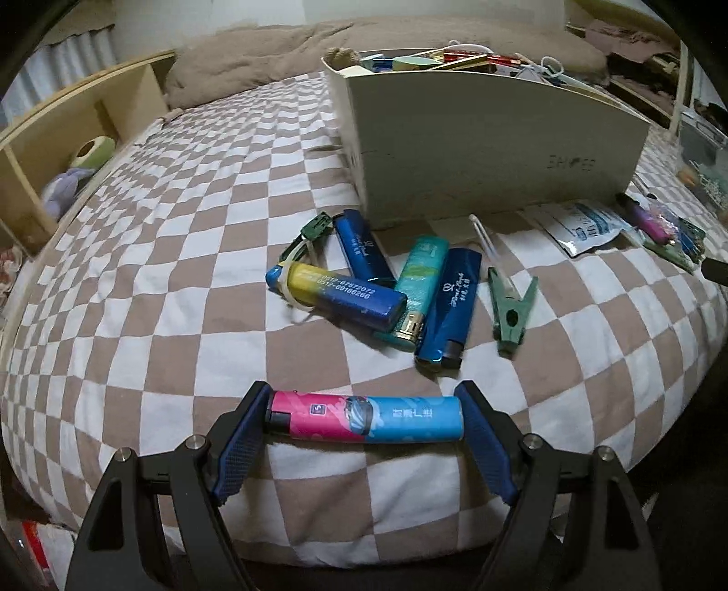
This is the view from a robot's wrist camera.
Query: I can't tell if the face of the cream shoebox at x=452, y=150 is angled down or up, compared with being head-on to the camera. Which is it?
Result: Down.
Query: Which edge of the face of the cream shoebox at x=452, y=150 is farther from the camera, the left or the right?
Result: Right.
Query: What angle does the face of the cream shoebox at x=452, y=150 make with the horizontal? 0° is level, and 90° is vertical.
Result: 89 degrees.
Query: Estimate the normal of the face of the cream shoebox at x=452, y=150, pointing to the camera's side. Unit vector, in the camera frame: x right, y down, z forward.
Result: [0.17, 0.78, -0.61]
